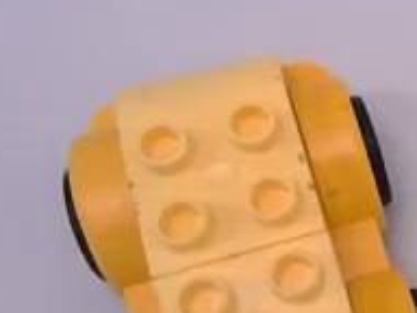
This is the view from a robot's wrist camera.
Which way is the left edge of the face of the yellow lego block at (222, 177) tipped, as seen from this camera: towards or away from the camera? away
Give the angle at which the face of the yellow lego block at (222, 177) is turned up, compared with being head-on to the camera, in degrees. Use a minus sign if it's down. 20
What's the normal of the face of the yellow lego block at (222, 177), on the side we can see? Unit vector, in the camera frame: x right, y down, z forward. x=-0.21, y=-0.36, z=-0.91
